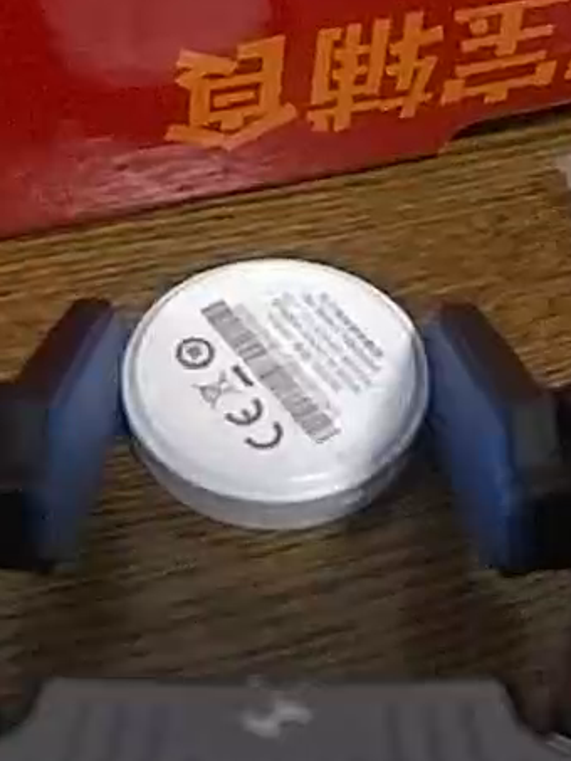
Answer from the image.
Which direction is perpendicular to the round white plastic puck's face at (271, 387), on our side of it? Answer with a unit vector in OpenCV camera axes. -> x=-0.01, y=-0.37, z=-0.93
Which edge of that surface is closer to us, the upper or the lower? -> the lower edge
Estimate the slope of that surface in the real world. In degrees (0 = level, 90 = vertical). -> 15°
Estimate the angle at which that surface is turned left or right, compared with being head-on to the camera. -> 2° left
